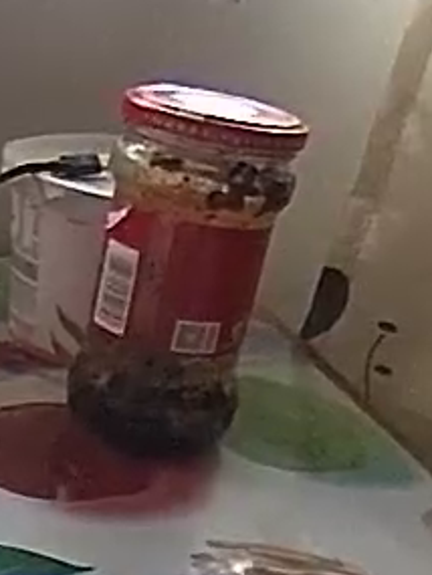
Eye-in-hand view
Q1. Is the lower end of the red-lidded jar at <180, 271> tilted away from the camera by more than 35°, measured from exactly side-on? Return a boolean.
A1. false

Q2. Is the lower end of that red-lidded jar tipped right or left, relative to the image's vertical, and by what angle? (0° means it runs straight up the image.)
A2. 13° left

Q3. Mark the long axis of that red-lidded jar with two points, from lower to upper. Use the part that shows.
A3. <140, 453> and <222, 92>

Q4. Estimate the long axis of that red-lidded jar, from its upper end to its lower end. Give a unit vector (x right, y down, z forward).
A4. [-0.21, 0.93, 0.28]

